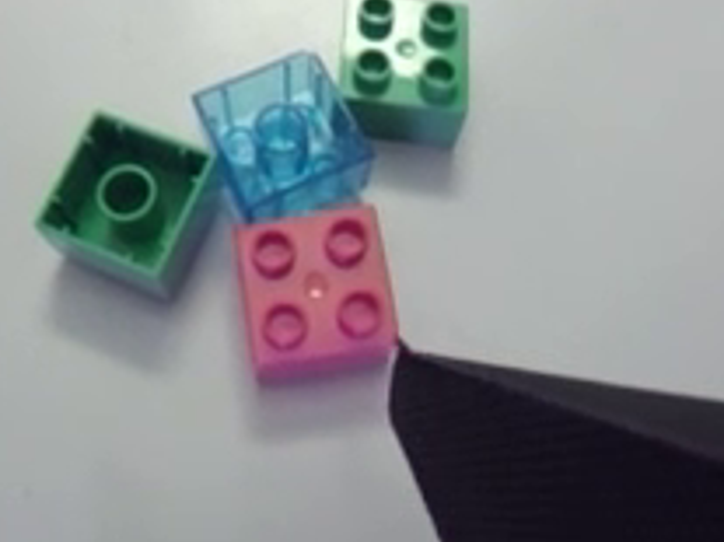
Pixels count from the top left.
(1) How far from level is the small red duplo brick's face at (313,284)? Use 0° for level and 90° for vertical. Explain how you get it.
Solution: Normal (right, down, forward): (0.09, -0.27, -0.96)
Up: (0.09, -0.28, -0.95)
Result: 1 degree
